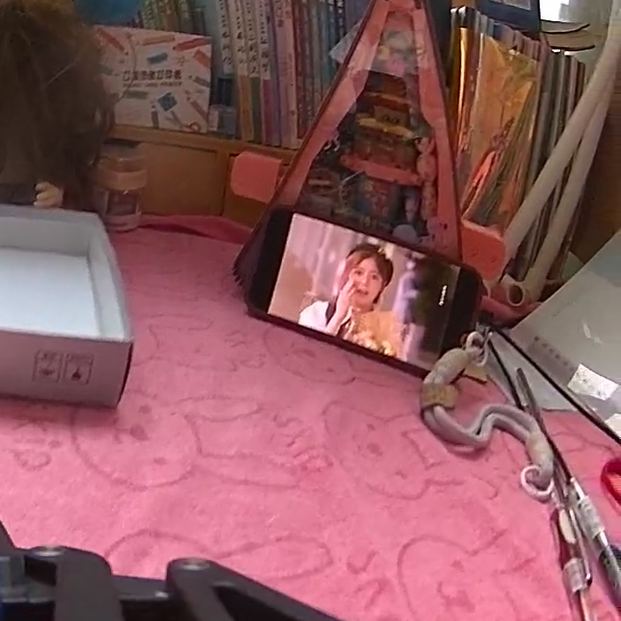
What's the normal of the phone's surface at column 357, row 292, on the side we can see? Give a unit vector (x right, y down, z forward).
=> x=-0.03, y=-0.15, z=-0.99
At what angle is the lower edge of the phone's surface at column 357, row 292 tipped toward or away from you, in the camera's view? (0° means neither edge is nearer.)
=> toward me by 10 deg
